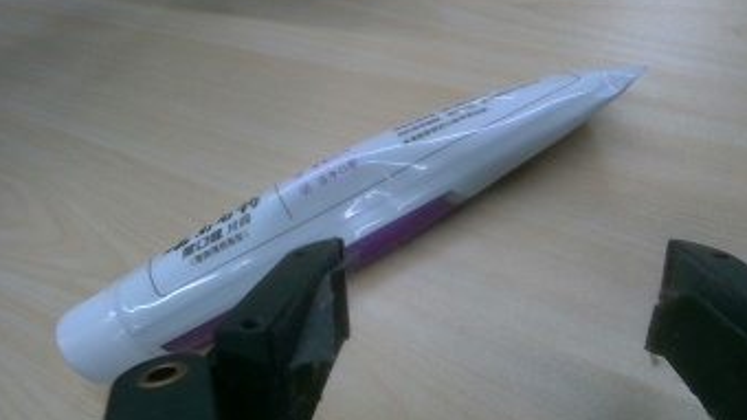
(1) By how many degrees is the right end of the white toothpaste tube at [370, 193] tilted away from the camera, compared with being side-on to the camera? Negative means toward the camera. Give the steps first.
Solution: Ends: right [640, 63]; left [56, 345]
Axis, left to right (right, down, forward): [0.89, -0.45, -0.02]
Result: -1
